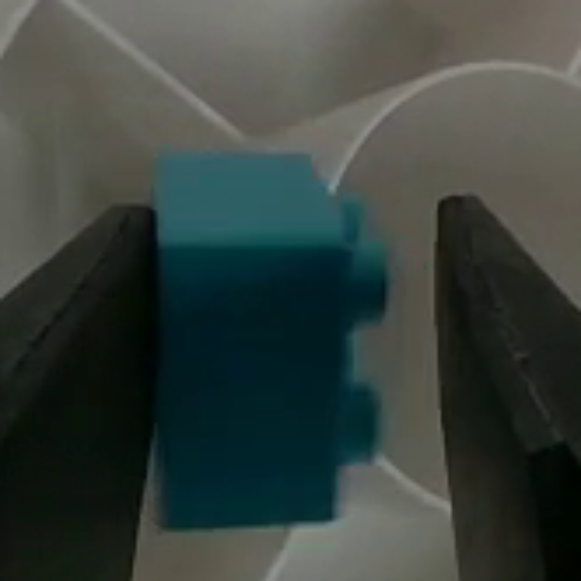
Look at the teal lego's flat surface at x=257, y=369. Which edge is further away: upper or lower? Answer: the lower edge
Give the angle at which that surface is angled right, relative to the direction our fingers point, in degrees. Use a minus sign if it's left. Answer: 10
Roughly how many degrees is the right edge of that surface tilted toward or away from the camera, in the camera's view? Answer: away from the camera by 5°
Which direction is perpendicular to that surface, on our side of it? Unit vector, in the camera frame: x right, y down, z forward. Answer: x=0.10, y=0.38, z=-0.92
